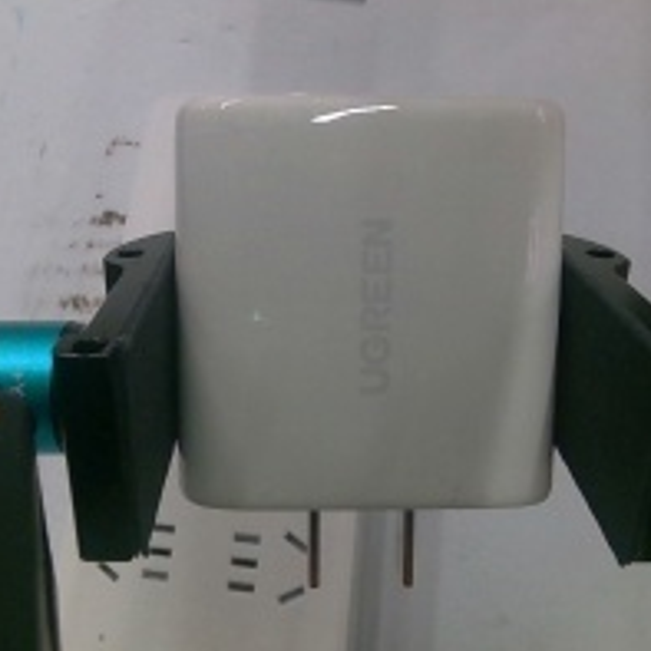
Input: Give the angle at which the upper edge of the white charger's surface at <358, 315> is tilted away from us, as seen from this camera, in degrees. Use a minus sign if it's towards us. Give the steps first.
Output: Normal (right, down, forward): x=0.02, y=0.14, z=-0.99
Result: -7
